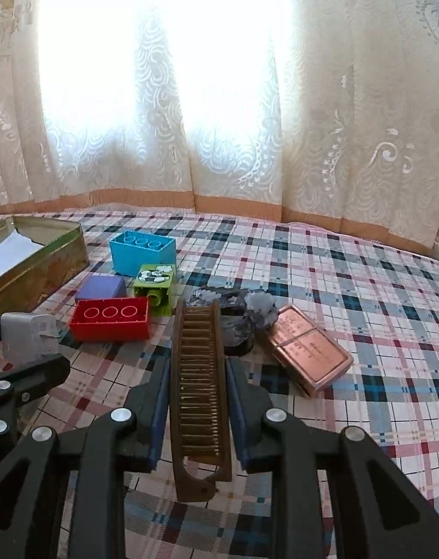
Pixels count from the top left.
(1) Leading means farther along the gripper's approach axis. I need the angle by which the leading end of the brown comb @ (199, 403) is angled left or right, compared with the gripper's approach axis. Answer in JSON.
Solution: {"direction": "left", "degrees": 1}
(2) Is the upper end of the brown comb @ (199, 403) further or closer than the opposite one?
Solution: Further
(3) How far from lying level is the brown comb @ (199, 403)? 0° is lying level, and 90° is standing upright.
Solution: 9°
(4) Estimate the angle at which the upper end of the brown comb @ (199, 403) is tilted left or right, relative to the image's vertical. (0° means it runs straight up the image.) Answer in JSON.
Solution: {"direction": "left", "degrees": 1}
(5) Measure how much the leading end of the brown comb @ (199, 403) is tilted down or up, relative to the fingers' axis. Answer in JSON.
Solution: {"direction": "up", "degrees": 31}
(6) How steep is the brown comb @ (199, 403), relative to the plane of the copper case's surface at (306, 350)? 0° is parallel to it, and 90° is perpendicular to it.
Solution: 6°
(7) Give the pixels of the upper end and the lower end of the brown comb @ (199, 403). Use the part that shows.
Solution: (197, 299) and (201, 505)
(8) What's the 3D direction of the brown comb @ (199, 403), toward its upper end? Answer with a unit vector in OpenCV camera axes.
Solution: x=-0.08, y=-0.68, z=0.73
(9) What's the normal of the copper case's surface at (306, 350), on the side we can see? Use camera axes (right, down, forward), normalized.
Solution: x=-0.05, y=-0.80, z=-0.60
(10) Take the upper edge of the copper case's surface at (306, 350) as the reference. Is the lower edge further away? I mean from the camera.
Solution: No
